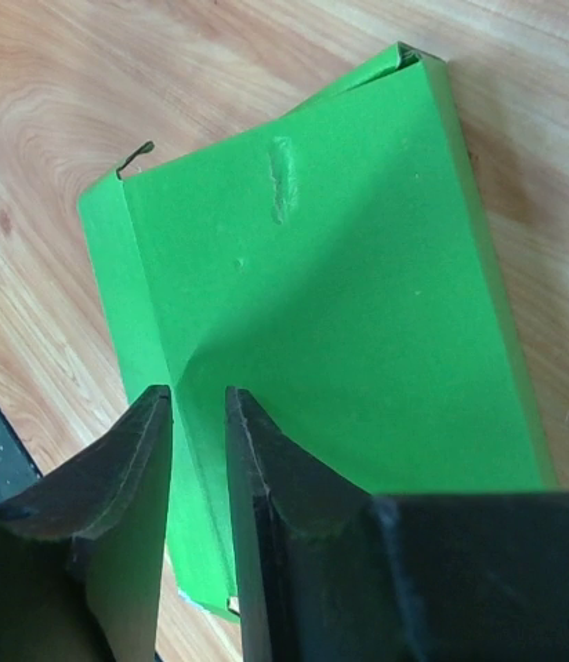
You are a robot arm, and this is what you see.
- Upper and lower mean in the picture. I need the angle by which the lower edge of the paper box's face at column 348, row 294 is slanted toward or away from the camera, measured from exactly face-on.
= 0°
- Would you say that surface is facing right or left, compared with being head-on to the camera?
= left
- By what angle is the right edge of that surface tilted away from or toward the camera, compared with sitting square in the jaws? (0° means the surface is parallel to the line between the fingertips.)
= toward by 21°
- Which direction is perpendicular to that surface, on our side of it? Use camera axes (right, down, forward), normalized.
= x=-0.25, y=0.06, z=-0.97
